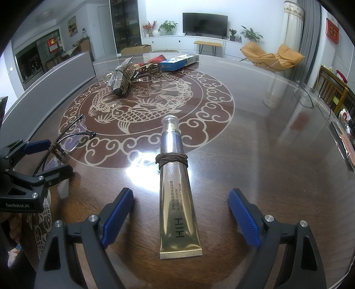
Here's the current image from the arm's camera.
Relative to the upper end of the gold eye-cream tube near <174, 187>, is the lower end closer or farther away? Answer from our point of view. Closer.
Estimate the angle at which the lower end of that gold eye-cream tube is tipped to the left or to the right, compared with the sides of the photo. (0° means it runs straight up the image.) Right by 5 degrees.
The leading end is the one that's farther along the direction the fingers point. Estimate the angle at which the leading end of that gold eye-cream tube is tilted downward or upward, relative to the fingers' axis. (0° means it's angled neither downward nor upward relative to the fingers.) Up by 41 degrees.
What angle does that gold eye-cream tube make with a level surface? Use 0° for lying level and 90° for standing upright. 2 degrees.
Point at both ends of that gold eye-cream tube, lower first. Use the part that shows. <181, 258> and <169, 114>
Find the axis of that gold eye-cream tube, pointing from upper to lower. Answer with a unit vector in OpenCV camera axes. [0.08, 0.79, -0.61]
